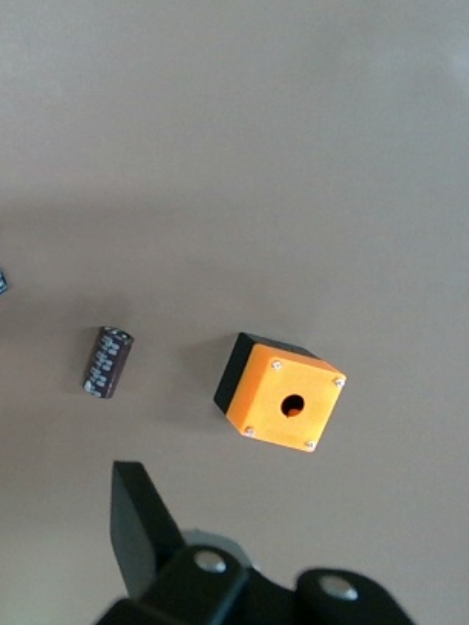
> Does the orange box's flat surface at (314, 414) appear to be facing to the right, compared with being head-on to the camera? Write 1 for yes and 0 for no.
1
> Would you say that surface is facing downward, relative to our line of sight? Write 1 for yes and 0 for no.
1
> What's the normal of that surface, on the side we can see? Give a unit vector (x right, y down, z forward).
[0.41, 0.29, -0.87]
